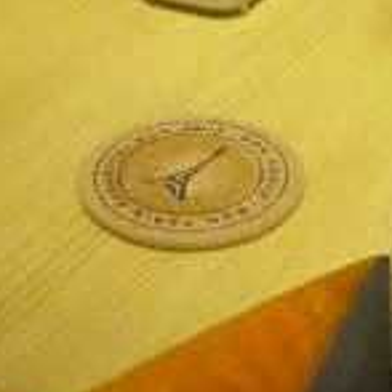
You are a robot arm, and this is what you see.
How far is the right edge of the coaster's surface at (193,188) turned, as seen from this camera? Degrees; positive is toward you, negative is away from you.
9

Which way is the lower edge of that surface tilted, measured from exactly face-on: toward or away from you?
Toward me

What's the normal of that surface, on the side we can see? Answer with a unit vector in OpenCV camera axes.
x=-0.10, y=-0.76, z=-0.65

